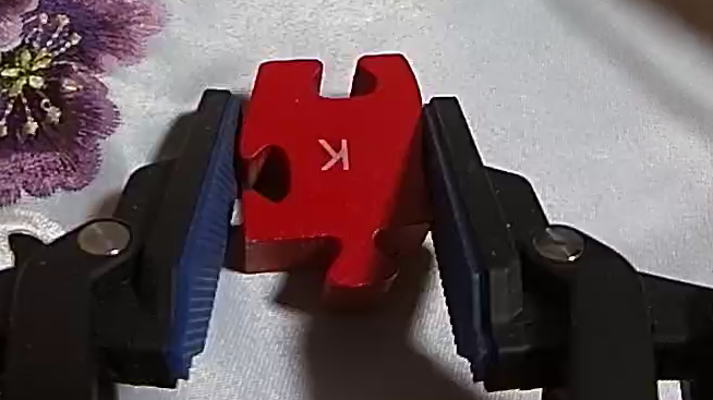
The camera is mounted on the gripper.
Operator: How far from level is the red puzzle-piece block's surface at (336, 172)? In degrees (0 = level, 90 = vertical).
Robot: 10 deg
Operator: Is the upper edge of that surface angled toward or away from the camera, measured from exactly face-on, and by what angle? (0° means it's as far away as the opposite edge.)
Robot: 24 deg away from the camera
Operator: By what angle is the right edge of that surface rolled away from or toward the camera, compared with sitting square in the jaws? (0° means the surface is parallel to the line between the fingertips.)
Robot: 0 deg
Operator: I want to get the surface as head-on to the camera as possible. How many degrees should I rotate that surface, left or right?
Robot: turn it 2 deg left
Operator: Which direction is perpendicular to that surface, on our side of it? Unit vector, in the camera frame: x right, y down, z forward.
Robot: [0.05, -0.36, -0.93]
